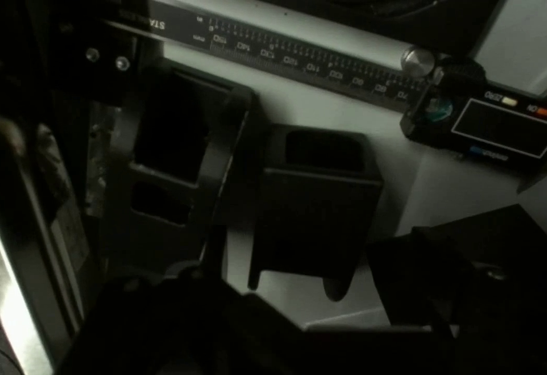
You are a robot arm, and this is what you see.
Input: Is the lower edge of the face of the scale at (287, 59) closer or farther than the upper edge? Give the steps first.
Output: Normal (right, down, forward): x=-0.03, y=0.51, z=-0.86
Result: farther
